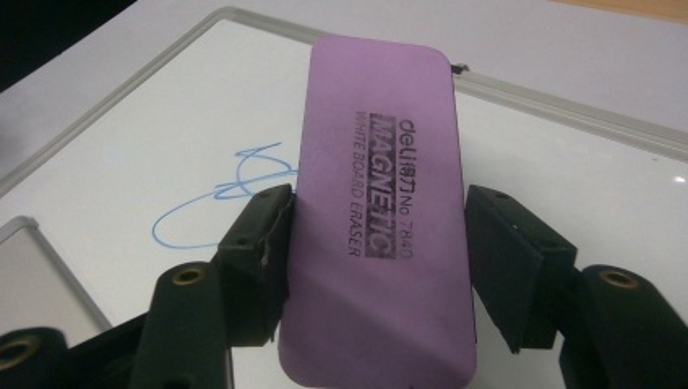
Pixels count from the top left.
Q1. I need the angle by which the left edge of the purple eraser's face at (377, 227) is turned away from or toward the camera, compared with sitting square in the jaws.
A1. Toward by 1 degree

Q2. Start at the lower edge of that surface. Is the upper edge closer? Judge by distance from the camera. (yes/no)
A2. No

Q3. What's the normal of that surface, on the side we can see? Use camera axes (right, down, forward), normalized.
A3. [0.03, -0.33, -0.94]

